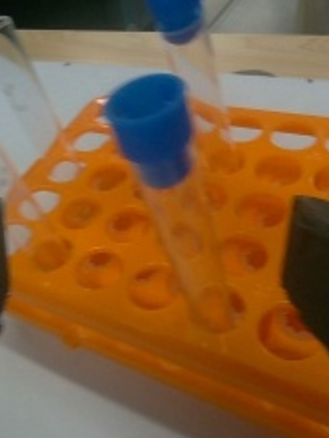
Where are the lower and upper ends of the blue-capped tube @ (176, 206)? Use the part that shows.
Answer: (216, 332) and (136, 78)
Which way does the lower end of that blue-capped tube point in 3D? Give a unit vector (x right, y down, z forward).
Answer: x=0.23, y=0.63, z=0.74
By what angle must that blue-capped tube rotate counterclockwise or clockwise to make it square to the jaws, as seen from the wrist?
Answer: turn it clockwise by 21 degrees
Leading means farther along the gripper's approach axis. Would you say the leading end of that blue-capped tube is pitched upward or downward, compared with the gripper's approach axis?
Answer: downward
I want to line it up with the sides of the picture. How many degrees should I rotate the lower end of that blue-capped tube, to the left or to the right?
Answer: turn it to the left by 18 degrees
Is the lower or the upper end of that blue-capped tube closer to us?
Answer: the upper end
